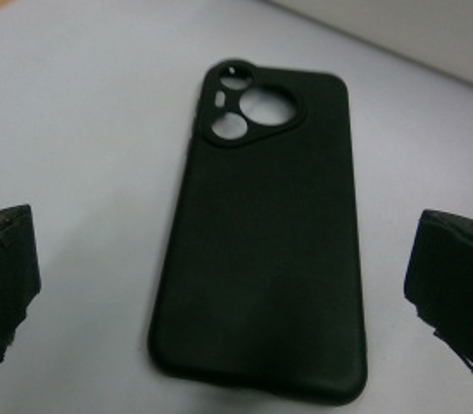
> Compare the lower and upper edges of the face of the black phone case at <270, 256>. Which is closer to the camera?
the lower edge
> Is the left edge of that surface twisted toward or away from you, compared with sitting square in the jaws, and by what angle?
1° away from me
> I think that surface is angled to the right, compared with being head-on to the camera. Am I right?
yes
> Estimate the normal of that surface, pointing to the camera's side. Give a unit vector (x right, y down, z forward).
x=0.10, y=-0.50, z=-0.86
